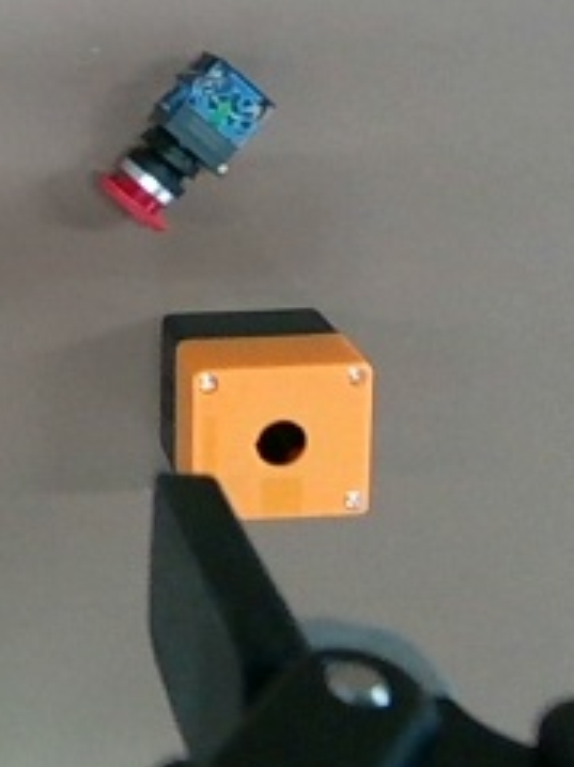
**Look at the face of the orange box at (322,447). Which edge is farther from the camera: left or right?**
right

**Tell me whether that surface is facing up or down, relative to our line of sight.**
down

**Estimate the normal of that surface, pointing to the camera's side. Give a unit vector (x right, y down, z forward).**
x=0.27, y=0.41, z=-0.87

